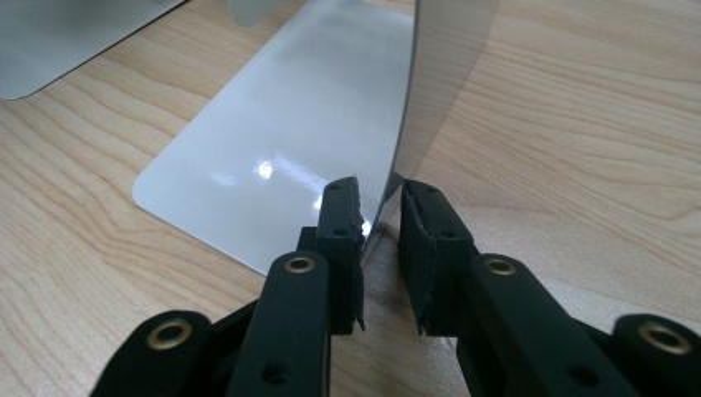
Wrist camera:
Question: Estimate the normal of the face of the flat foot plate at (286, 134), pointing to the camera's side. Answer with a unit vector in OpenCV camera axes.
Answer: x=-0.02, y=-0.50, z=-0.86

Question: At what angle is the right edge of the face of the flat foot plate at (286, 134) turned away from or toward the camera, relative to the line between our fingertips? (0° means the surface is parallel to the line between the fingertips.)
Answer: 2° toward

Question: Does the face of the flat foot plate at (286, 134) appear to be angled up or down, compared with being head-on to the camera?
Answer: up

